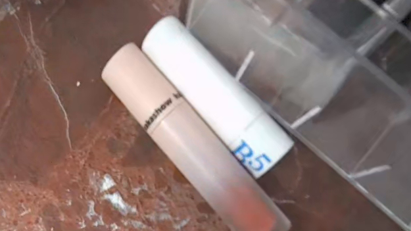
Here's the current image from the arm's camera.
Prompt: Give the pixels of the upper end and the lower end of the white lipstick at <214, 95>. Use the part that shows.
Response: <152, 27> and <276, 163>

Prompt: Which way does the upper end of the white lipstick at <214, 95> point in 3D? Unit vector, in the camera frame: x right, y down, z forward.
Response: (-0.69, -0.72, 0.10)

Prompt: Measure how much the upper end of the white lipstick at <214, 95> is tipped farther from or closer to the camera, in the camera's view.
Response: 7 degrees farther from the camera.

